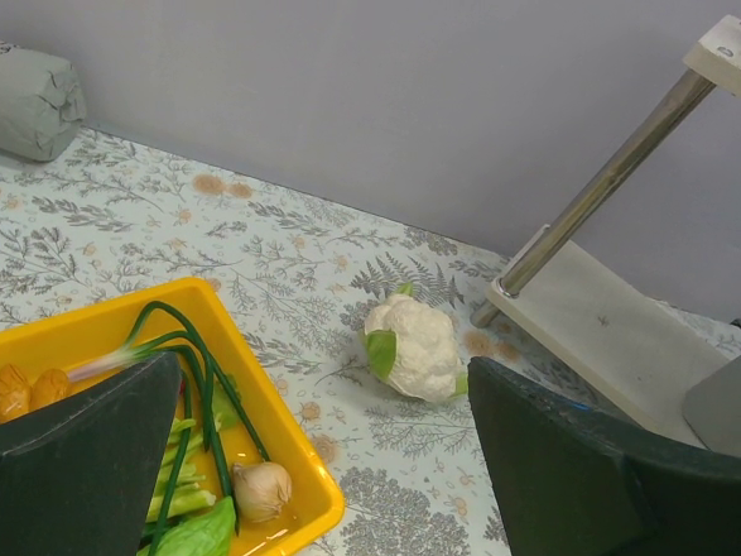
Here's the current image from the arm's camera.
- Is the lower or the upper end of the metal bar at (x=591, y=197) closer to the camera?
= upper
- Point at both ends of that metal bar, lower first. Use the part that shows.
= (x=502, y=292) and (x=704, y=77)
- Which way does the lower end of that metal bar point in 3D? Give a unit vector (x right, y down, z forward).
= [-0.37, 0.62, 0.69]
